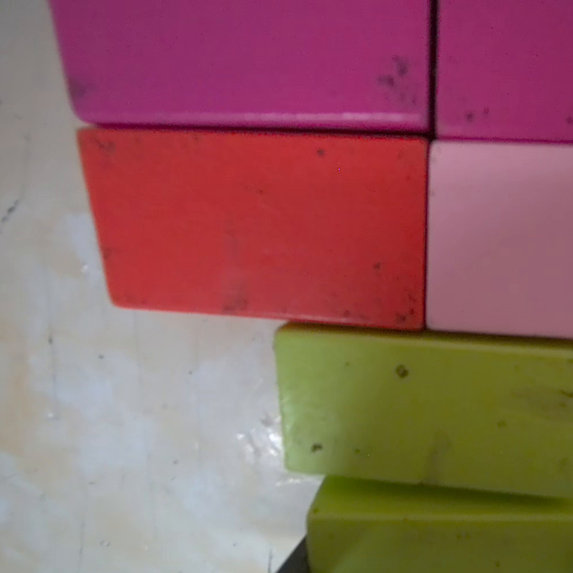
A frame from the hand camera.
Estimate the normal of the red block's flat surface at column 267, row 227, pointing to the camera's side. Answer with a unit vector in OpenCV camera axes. [-0.43, 0.19, -0.88]
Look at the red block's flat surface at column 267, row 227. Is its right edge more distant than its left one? No.
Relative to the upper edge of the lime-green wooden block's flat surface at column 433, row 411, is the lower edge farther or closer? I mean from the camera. Farther.
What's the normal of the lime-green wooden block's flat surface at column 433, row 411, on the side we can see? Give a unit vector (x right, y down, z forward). [-0.43, 0.16, -0.89]
